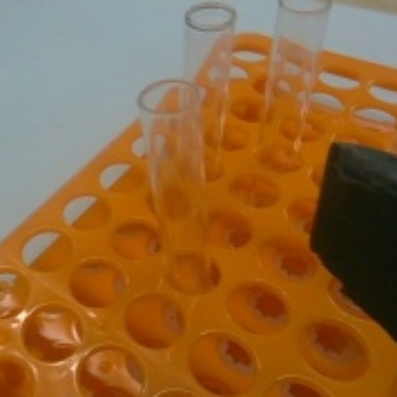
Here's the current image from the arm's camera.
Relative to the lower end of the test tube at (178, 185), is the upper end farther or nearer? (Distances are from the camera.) Nearer.
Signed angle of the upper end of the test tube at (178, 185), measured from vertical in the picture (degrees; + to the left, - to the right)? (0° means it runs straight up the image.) 7
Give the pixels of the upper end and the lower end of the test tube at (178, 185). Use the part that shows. (165, 80) and (191, 293)
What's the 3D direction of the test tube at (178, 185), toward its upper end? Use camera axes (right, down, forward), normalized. (-0.05, -0.67, -0.74)
